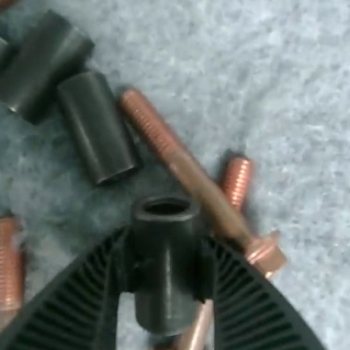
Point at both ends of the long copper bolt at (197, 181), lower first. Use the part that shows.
(272, 274) and (124, 91)
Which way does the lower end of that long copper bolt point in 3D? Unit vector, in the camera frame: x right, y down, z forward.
[0.61, 0.76, -0.20]
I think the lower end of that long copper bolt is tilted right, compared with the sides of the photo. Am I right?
yes
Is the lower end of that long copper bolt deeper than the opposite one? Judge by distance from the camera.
no
